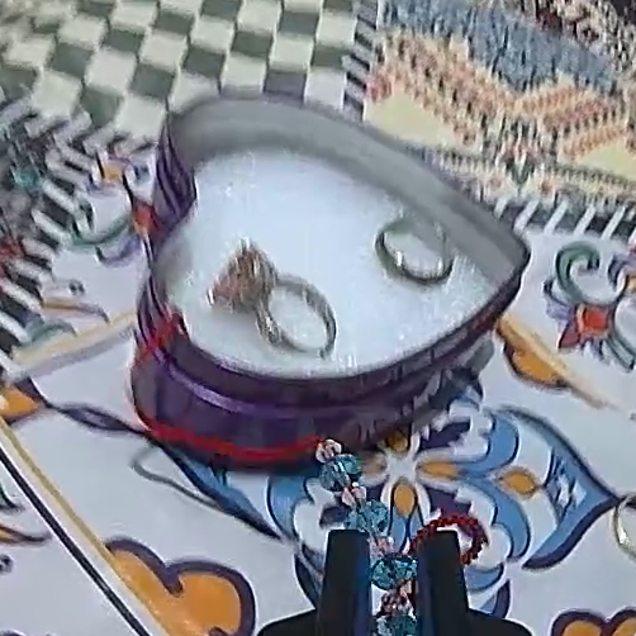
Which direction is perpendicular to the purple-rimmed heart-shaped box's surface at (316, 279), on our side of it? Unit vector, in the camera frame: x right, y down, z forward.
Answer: [0.25, -0.64, -0.73]
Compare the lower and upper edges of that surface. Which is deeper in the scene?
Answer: upper
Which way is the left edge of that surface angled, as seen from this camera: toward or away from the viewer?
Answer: toward
